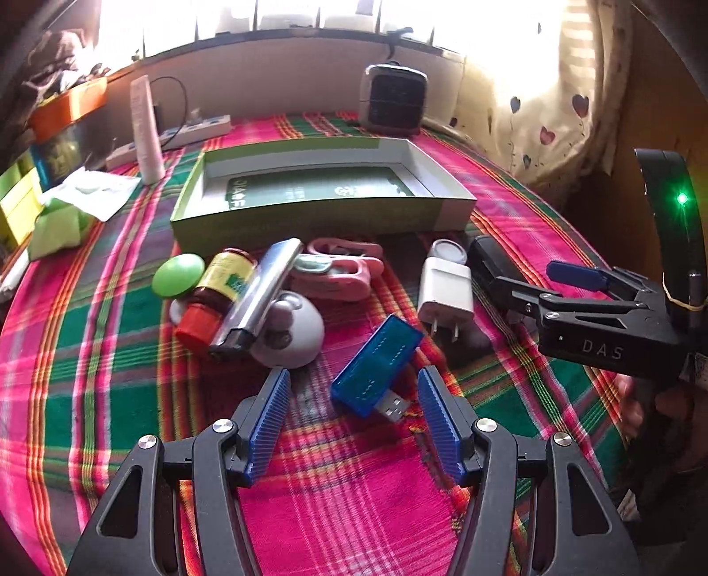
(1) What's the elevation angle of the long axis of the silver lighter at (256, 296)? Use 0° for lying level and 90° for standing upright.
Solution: 1°.
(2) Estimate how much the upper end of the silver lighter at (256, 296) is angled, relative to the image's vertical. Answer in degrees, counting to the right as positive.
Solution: 28
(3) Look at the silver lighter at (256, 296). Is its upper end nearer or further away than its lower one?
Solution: Further away.
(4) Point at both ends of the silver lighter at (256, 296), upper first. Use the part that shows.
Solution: (292, 235) and (225, 359)
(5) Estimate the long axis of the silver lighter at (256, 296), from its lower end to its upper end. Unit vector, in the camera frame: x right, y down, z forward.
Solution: x=0.21, y=-0.72, z=0.66
